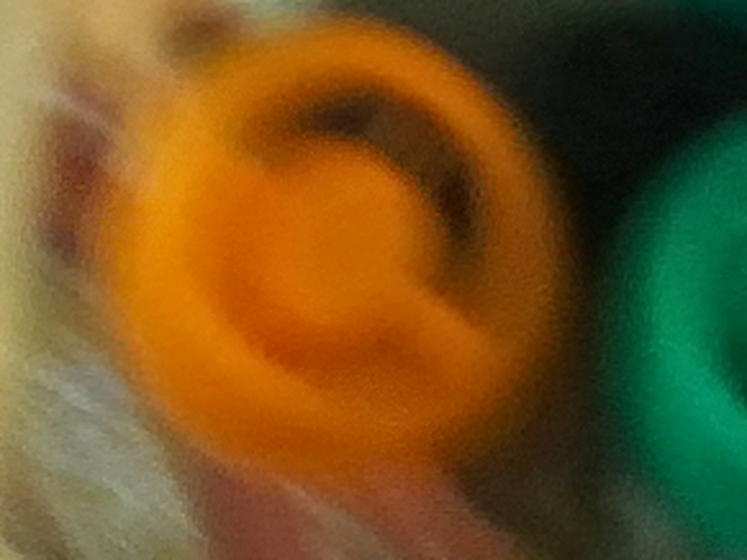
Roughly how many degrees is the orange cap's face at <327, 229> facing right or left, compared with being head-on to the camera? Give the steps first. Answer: Normal (right, down, forward): [0.17, -0.12, -0.98]
Result: 9° right
